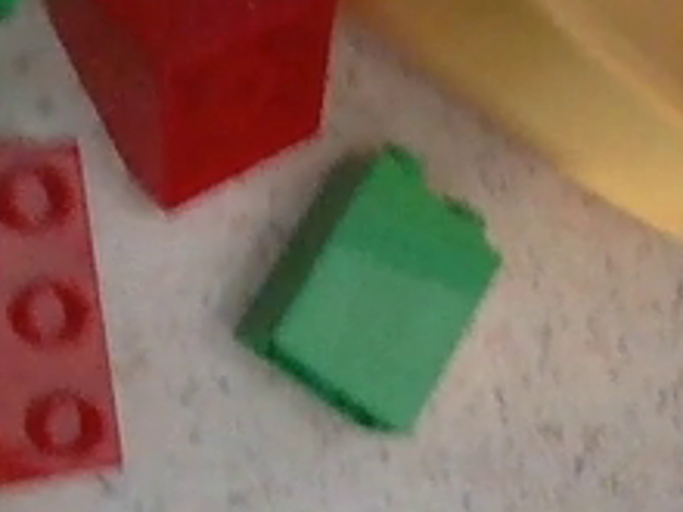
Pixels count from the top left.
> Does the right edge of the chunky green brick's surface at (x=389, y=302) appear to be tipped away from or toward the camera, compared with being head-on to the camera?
away from the camera
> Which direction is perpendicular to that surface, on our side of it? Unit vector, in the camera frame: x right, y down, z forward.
x=0.48, y=-0.02, z=-0.88
